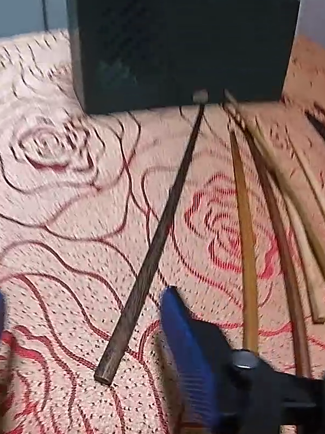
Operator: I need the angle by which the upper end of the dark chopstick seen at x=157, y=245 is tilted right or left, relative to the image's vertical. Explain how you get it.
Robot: Ends: upper x=202, y=104; lower x=100, y=382
Result: 20° right.
